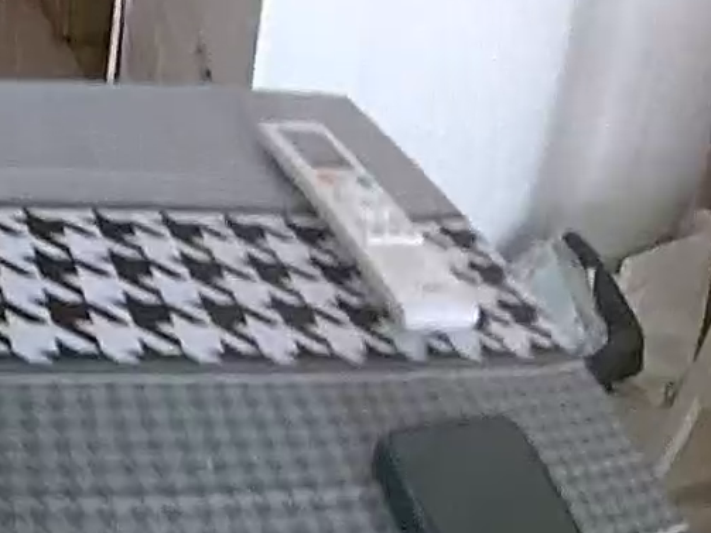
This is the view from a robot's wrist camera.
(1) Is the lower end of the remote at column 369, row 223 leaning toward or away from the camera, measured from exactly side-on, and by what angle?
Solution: 48° toward the camera
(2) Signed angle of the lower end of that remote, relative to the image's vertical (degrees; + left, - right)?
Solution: -38
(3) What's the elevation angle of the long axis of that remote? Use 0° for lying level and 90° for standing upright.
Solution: 1°
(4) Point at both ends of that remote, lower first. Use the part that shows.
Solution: column 456, row 345 and column 273, row 108
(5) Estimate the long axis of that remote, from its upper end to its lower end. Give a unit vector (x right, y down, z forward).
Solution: x=0.43, y=0.56, z=-0.71
